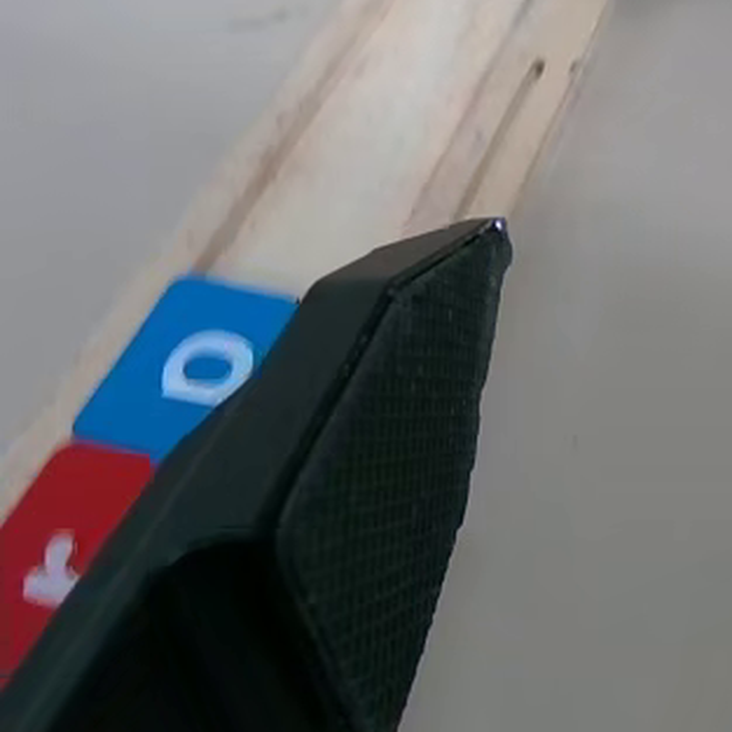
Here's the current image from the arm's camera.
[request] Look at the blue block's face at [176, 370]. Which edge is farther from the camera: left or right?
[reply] Left
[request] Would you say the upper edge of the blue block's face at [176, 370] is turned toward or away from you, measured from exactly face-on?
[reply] Away
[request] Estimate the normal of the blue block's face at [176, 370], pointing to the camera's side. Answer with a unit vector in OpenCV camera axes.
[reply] x=-0.29, y=-0.50, z=-0.82
